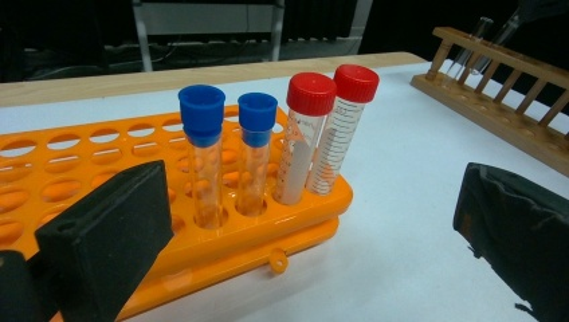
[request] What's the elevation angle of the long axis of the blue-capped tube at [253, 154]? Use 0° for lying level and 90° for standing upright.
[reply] 87°
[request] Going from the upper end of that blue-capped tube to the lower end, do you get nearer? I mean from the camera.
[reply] No
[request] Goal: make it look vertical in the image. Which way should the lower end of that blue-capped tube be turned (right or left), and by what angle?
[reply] Turn it right by 5°
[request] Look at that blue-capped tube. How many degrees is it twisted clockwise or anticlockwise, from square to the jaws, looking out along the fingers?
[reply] Clockwise by 8°
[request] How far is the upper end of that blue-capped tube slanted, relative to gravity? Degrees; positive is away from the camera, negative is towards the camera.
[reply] -2
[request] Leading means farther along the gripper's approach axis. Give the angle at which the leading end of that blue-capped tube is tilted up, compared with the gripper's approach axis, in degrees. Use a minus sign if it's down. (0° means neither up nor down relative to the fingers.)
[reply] -65
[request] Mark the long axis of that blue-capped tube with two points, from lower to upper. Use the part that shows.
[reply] [248, 215] and [259, 93]
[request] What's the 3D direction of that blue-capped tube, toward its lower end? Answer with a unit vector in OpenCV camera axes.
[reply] [-0.13, 0.73, 0.67]
